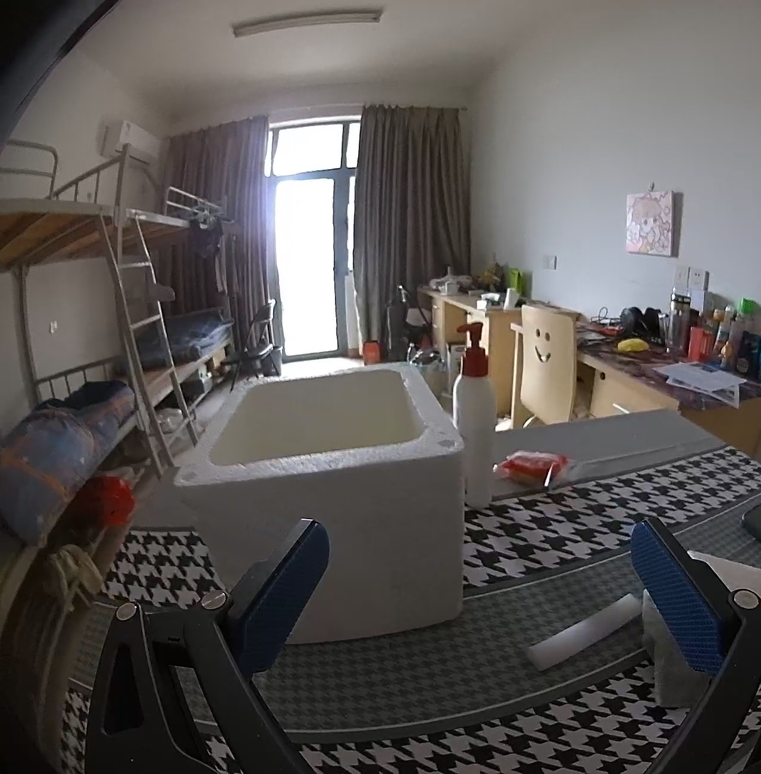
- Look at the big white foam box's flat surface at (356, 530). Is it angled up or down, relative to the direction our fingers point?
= down
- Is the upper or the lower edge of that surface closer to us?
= the upper edge
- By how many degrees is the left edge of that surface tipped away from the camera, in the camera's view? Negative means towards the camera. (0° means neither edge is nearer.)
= -6
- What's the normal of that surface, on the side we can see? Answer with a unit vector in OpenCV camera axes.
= [0.11, 0.33, -0.94]
